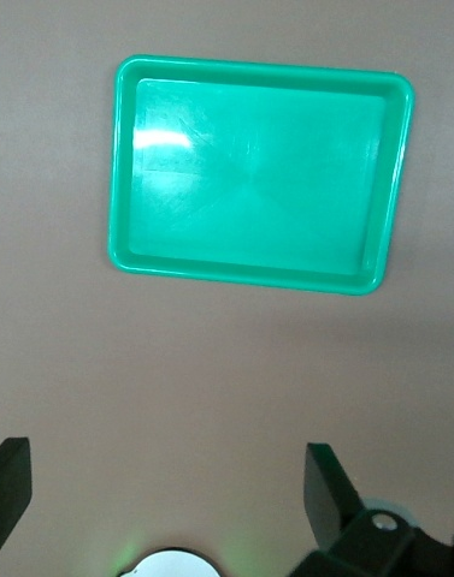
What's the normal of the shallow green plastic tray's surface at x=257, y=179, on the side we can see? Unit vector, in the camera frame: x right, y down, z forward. [-0.02, 0.22, -0.98]
